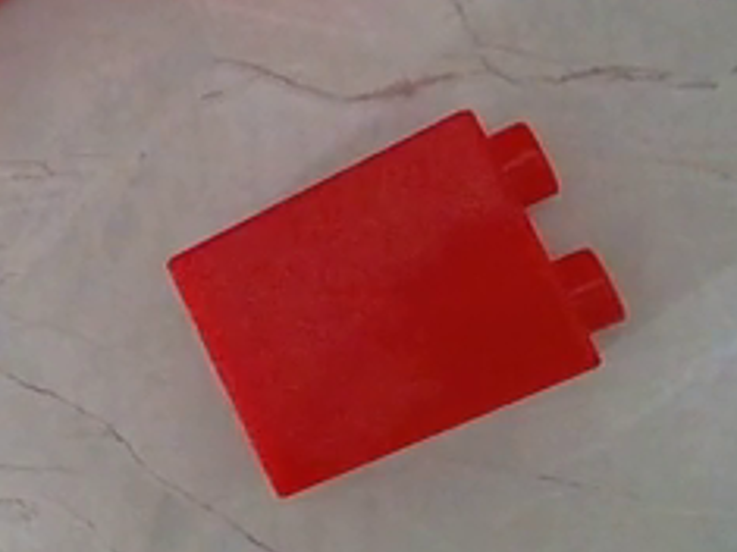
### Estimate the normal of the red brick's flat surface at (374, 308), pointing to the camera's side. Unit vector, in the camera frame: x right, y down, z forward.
x=-0.09, y=-0.04, z=-1.00

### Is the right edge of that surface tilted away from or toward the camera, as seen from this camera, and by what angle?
5 degrees toward

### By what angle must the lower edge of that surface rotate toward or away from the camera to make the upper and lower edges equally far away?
Turn it 1 degree away from the camera

